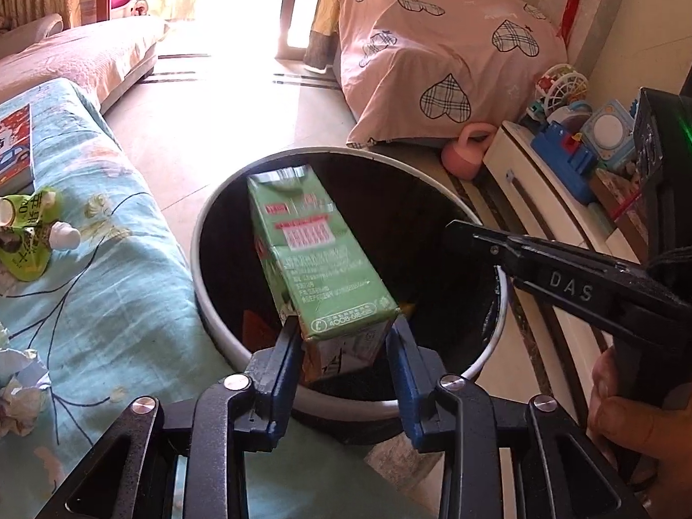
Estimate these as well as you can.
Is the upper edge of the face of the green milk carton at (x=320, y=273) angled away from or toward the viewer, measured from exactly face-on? Away.
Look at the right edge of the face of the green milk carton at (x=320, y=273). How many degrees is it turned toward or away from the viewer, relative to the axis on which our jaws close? 8 degrees away.
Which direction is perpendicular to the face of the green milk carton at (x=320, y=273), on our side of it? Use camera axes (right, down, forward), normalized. x=0.16, y=-0.59, z=-0.79
